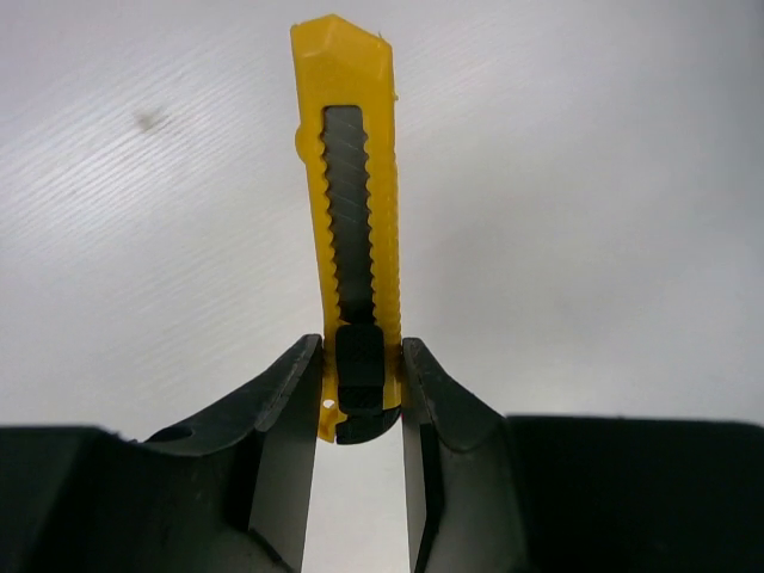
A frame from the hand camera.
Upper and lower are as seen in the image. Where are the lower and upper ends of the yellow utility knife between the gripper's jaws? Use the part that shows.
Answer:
(371, 441) and (341, 15)
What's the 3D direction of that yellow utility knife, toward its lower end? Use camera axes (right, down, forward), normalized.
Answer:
[0.04, 0.87, 0.48]
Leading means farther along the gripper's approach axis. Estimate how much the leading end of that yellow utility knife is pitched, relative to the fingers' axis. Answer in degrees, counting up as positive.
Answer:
69
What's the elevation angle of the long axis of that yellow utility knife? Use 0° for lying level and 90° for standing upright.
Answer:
15°
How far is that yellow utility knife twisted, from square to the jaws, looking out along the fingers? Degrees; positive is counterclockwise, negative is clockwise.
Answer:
3
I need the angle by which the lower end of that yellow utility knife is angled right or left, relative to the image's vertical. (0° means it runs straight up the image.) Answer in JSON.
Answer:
{"direction": "right", "degrees": 4}
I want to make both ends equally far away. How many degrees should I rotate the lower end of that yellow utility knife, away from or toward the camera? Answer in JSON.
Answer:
{"turn": "toward", "degrees": 28}
